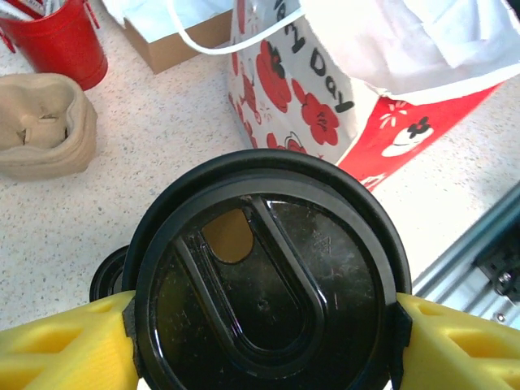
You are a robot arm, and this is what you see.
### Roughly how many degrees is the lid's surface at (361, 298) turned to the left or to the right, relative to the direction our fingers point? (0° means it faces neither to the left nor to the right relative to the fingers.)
3° to the right

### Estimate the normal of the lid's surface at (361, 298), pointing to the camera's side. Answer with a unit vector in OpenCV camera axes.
x=0.02, y=-0.03, z=-1.00

